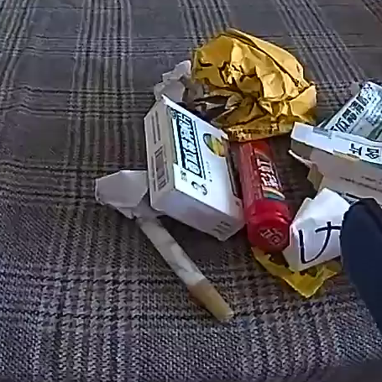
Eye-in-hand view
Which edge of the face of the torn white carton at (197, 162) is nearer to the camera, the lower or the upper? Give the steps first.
Normal (right, down, forward): (0.65, -0.57, -0.50)
Result: Lower.
